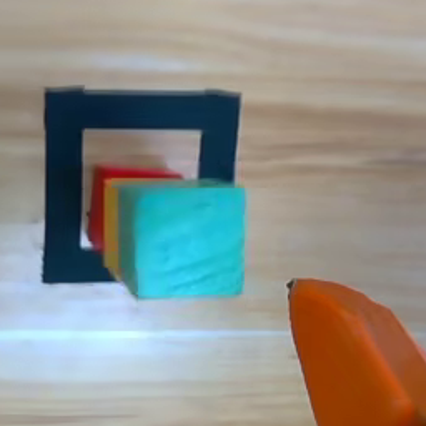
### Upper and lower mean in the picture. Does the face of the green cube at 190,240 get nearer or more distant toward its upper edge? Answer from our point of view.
nearer

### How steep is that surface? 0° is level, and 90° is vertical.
3°

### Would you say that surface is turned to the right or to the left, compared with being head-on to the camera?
to the right

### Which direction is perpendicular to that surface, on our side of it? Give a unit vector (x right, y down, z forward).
[0.32, 0.13, -0.94]

